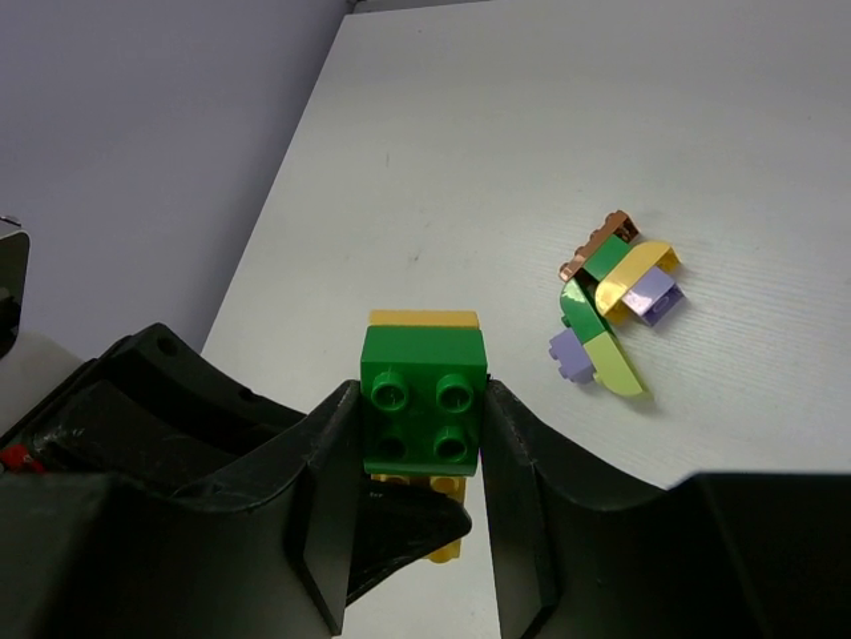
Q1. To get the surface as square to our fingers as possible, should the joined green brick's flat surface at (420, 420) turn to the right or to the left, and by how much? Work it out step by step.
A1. Normal (right, down, forward): (0.02, 0.33, -0.94)
Fingers: (0.00, -0.76, 0.65)
Result: Turn it 2 deg left

